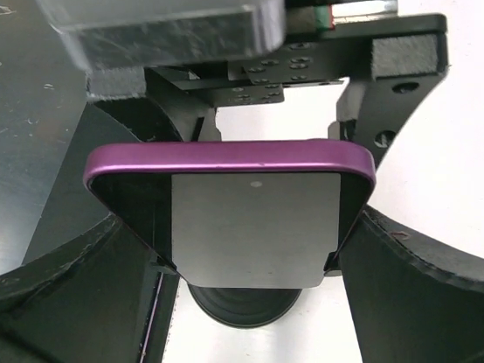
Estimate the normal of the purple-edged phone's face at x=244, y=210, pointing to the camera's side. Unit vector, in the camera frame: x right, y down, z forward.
x=0.01, y=0.86, z=-0.52
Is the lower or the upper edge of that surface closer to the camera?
Upper.
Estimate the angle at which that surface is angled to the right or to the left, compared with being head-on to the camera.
Right by 2°.
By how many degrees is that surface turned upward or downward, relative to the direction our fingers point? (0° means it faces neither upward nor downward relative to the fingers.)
Down by 5°.
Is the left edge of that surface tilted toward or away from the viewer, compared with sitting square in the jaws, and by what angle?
Toward by 1°.
